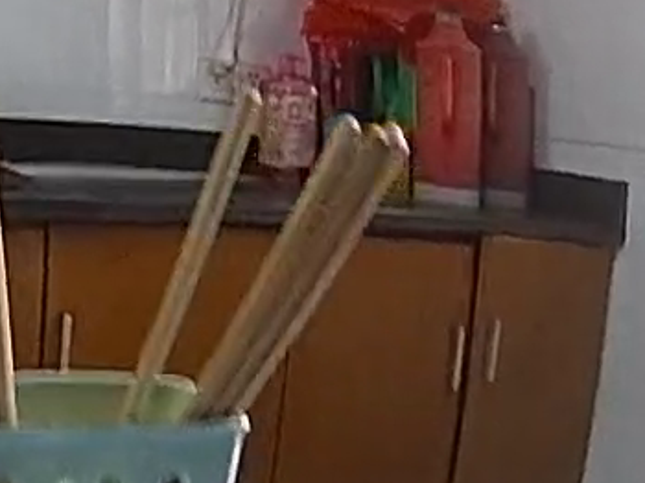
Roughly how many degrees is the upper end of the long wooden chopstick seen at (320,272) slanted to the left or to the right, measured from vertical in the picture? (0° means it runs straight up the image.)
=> Right by 29°
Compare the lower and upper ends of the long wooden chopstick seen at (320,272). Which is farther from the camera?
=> Lower
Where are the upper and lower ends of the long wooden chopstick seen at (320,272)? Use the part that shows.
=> (397,127) and (236,416)
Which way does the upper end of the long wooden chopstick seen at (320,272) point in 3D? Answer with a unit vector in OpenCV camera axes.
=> x=0.50, y=-0.84, z=-0.23
